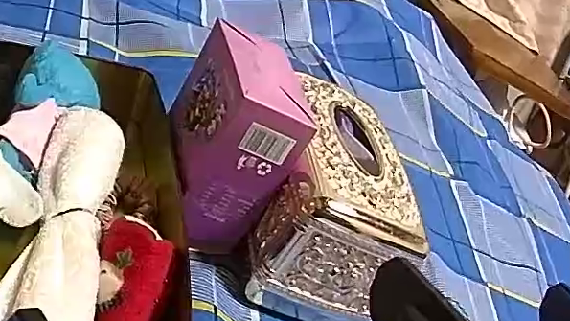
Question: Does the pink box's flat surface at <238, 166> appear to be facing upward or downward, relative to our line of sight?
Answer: Down.

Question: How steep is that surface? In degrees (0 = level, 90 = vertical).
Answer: 89°.

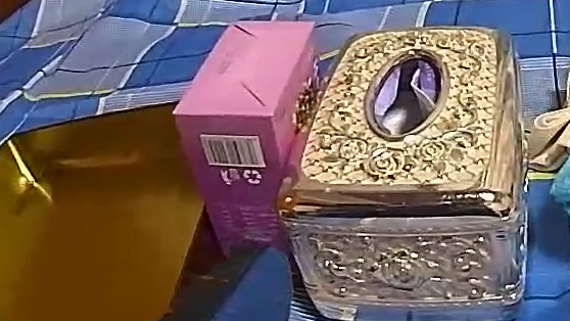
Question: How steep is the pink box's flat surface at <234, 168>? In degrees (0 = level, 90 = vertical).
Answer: 89°.

